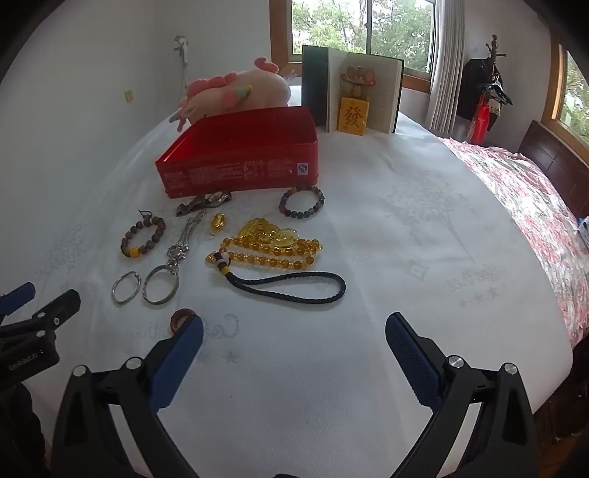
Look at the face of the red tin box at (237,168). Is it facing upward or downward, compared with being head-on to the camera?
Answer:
Down.
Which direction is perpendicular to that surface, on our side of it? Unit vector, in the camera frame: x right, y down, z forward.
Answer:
x=0.02, y=0.71, z=-0.70
